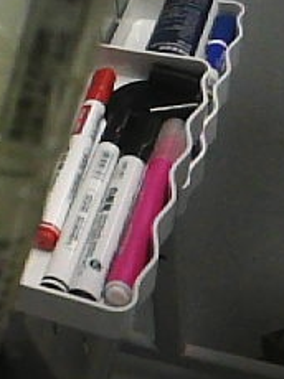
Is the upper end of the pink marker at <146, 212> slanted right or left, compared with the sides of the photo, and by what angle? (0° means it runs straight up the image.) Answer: 19 deg right.
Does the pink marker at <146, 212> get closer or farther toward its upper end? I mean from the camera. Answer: Farther.
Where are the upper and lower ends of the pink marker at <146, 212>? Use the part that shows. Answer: <179, 119> and <114, 306>
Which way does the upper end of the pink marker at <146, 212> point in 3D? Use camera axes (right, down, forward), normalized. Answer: (0.25, -0.71, 0.65)
